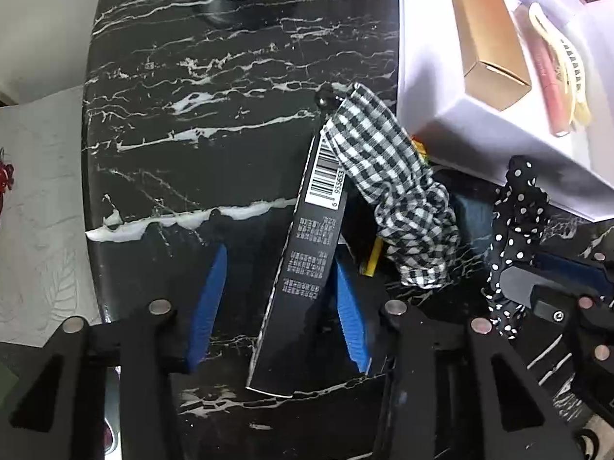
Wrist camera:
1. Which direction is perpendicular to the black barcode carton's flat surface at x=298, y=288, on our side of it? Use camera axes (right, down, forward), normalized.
[0.17, -0.01, -0.98]
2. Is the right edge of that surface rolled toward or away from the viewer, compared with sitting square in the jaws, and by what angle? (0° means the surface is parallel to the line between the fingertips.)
3 deg away.
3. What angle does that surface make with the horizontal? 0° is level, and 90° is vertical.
3 deg.
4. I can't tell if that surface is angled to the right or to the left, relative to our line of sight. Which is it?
Right.
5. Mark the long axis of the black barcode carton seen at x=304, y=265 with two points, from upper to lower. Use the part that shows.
x=333, y=132 and x=269, y=395
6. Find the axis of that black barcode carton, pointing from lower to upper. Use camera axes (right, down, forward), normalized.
[0.22, -0.97, 0.06]
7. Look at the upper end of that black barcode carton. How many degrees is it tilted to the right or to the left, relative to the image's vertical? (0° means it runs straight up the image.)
14 deg right.
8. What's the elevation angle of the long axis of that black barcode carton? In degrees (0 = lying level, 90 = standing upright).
2 deg.
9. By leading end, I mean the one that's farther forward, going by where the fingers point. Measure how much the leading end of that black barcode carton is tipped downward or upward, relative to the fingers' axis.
62 deg up.
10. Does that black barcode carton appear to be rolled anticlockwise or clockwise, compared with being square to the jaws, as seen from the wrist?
Clockwise.
